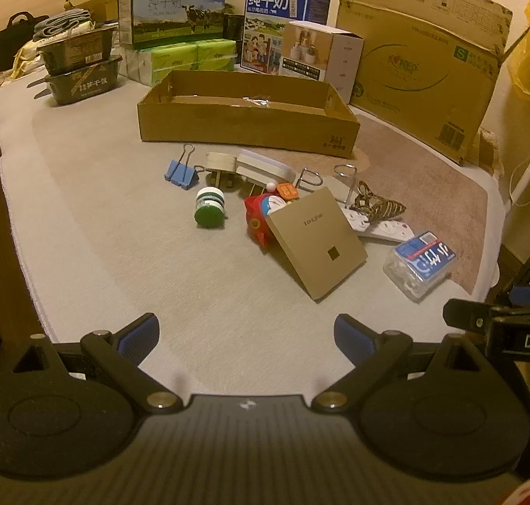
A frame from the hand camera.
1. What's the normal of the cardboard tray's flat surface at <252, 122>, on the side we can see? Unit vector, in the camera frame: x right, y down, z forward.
[0.02, 0.78, -0.63]
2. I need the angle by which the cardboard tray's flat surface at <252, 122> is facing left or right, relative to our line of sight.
0°
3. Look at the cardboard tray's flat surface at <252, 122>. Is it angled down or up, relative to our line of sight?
down
